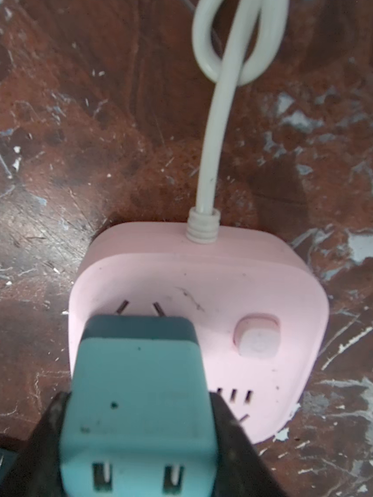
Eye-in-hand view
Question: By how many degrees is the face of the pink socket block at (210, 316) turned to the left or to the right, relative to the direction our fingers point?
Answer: 4° left

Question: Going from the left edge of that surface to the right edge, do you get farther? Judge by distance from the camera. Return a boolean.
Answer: true

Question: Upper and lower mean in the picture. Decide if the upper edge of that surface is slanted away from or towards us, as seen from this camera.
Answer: towards

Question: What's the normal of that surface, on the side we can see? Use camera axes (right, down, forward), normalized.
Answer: x=0.10, y=0.42, z=-0.90

